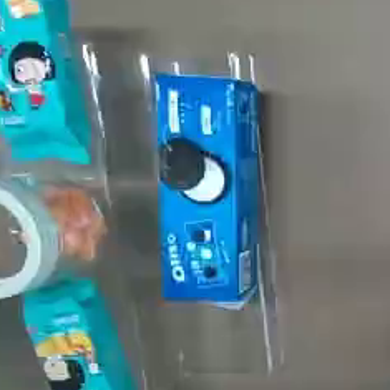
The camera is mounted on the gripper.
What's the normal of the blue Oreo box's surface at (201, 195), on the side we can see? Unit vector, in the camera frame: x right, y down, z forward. (-0.41, 0.10, -0.91)
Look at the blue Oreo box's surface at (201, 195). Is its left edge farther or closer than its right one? Farther.
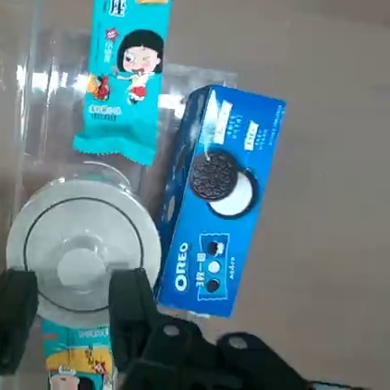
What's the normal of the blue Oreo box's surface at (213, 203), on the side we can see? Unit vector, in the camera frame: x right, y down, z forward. (0.29, 0.15, -0.95)
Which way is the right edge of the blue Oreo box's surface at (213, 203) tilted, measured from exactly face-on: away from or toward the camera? Away.
